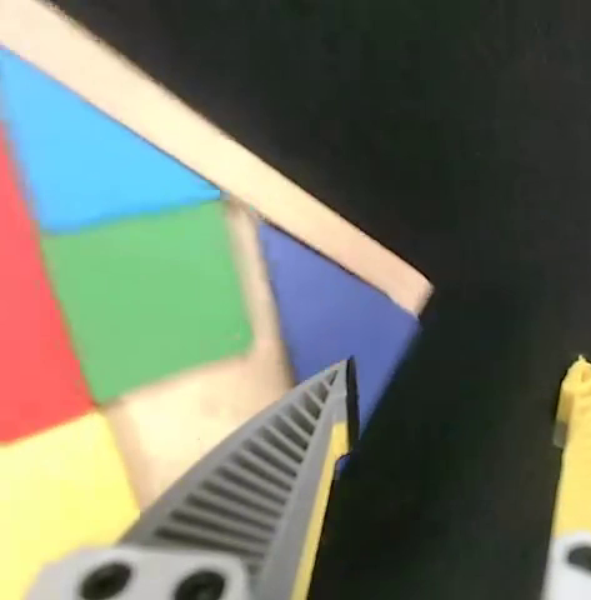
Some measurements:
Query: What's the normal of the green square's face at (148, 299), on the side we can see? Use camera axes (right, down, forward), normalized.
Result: (0.41, 0.15, -0.90)
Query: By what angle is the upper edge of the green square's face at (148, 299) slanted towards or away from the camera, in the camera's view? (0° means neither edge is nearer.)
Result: 9° towards the camera
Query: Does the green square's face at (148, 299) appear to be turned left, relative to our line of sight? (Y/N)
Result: N
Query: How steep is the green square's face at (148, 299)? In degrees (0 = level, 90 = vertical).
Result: 0°
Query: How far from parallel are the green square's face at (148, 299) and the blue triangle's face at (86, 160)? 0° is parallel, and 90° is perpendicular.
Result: 0°
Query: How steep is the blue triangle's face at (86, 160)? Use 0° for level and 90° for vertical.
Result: 0°
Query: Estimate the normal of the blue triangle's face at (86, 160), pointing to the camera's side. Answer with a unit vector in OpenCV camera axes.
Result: (0.41, 0.15, -0.90)
